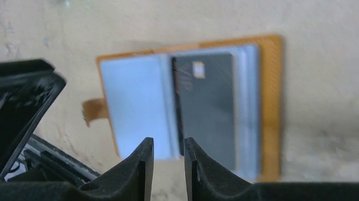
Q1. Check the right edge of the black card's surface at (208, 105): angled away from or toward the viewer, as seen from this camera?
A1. Toward the viewer.

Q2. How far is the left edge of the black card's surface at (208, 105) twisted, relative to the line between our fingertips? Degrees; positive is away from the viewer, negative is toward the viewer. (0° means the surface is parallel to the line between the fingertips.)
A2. 40

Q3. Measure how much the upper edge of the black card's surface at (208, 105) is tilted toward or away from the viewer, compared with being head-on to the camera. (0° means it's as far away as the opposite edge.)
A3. 17 deg toward the viewer.

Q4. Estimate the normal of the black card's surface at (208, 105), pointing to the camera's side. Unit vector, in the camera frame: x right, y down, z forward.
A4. x=-0.62, y=0.23, z=-0.75

